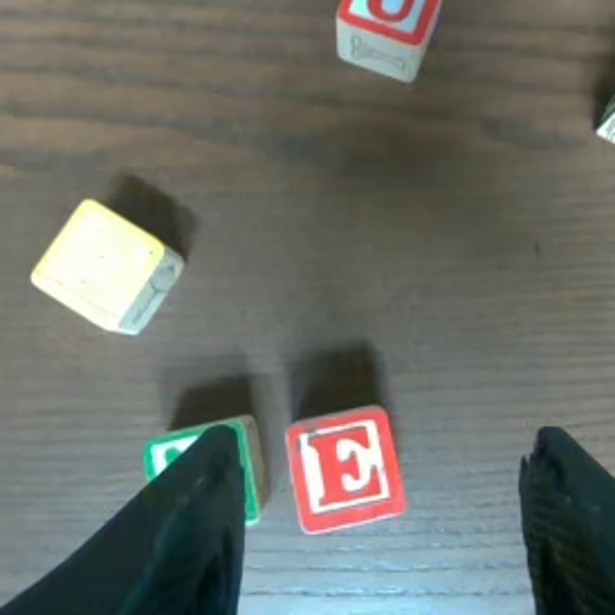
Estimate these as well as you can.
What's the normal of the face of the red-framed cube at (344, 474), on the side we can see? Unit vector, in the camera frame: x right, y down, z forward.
[-0.04, -0.08, -1.00]
